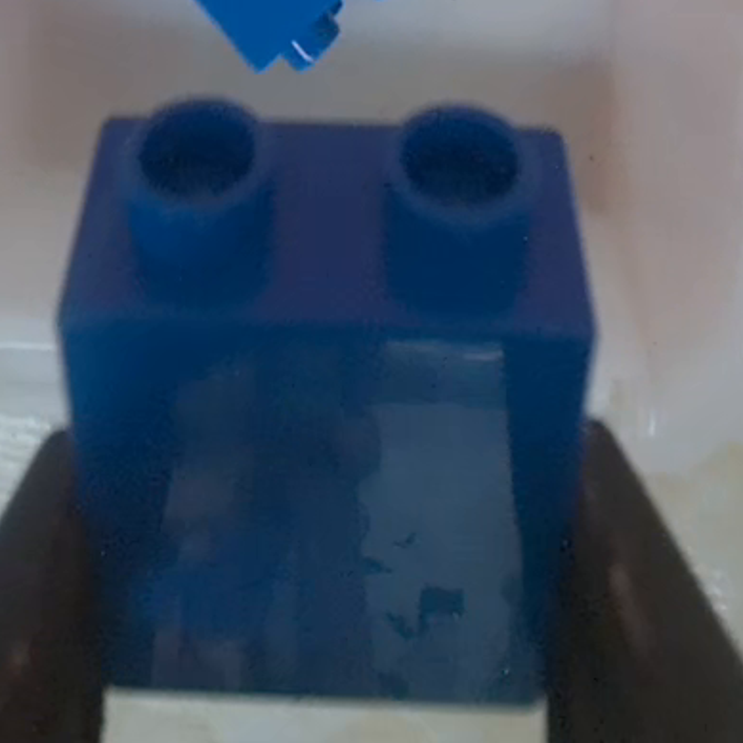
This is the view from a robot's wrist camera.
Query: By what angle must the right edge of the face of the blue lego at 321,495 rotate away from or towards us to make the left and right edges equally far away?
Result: turn it away from us by 2°
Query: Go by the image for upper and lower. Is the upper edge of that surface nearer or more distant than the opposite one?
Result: nearer
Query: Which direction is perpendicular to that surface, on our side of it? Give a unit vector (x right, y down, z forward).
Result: (0.01, 0.68, -0.73)
